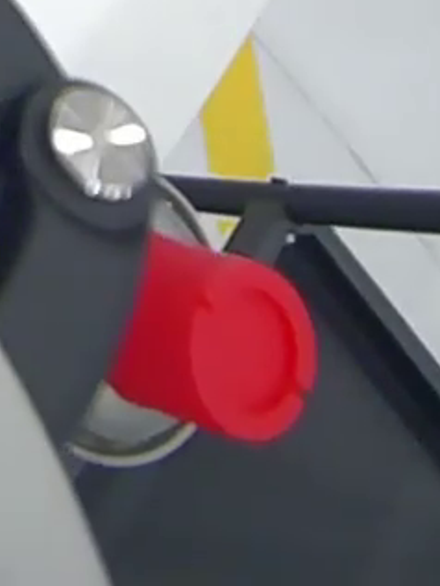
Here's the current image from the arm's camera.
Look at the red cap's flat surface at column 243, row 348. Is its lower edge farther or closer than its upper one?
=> farther
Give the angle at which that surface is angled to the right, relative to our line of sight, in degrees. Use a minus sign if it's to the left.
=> 46
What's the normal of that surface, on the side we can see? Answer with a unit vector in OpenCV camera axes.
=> [0.70, 0.12, -0.70]
